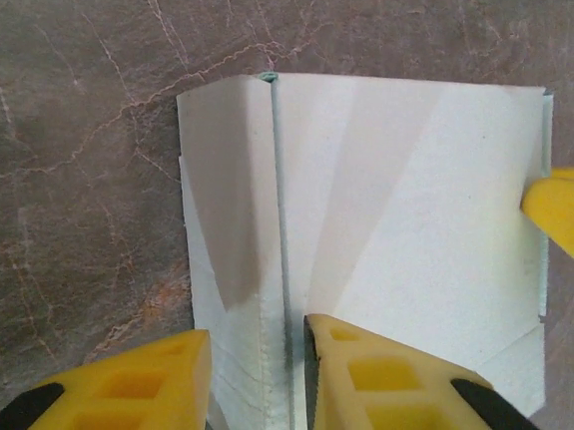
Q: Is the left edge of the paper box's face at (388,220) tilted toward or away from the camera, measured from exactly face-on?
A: toward
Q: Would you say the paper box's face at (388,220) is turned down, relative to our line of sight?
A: yes
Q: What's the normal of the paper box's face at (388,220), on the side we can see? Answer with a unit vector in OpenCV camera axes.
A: [0.63, 0.12, -0.77]
